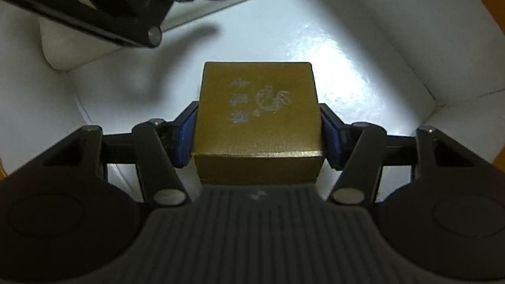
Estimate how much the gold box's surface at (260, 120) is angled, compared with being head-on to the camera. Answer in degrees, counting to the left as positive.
-1
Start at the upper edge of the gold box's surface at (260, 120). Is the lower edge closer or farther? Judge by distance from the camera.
Closer
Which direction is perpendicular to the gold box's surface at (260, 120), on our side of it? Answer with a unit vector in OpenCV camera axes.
[0.00, -0.37, -0.93]
